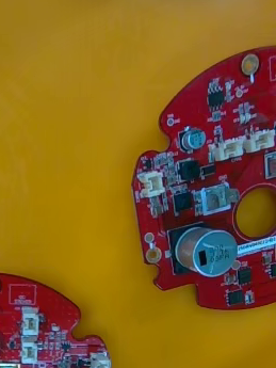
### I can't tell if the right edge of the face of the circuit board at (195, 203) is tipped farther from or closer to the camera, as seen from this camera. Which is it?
Farther

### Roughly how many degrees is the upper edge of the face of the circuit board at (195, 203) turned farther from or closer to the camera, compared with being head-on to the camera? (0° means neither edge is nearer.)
4 degrees closer

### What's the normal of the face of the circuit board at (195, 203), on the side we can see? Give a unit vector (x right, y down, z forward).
x=0.35, y=0.01, z=-0.94

